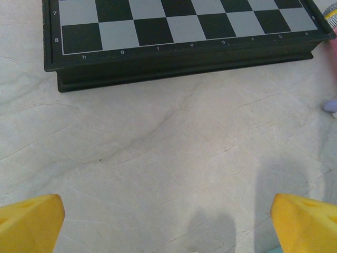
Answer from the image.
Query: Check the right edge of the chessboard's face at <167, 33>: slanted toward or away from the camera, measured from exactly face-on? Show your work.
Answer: Normal (right, down, forward): x=0.13, y=-0.37, z=-0.92
Result: away
